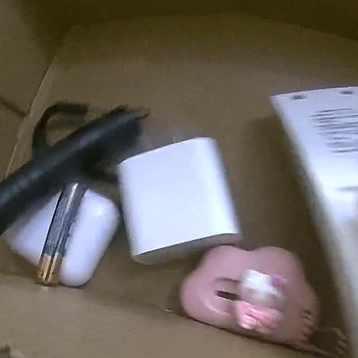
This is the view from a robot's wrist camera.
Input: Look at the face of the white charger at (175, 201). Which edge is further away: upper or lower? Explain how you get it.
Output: Normal (right, down, forward): [-0.20, -0.41, -0.89]
Result: the upper edge
